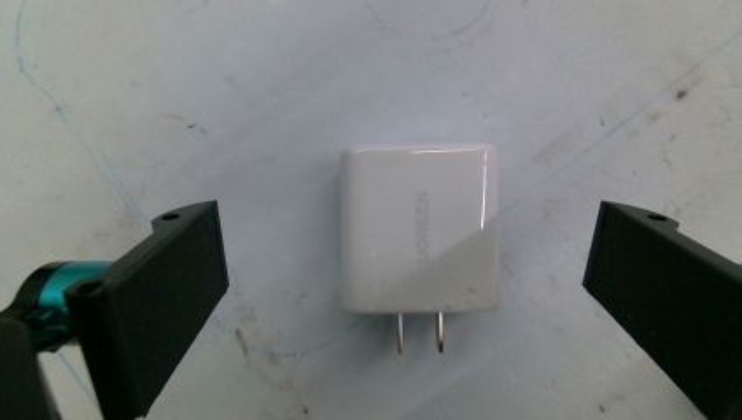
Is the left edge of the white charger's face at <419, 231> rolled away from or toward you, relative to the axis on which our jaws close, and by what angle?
3 degrees away from me.
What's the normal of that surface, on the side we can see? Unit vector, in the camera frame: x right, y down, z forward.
[-0.05, -0.02, -1.00]
